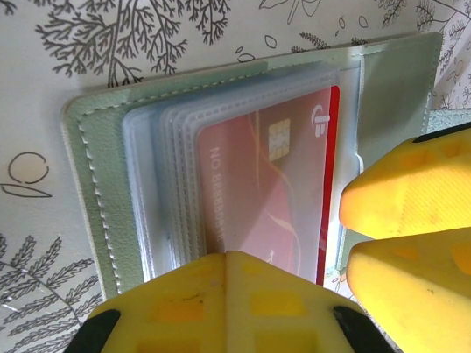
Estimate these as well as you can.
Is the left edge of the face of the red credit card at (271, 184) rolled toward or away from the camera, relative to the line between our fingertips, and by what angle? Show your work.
Normal (right, down, forward): (0.65, 0.34, -0.68)
Line between the fingertips: (1.00, -0.02, 0.03)
Result: 39 degrees toward
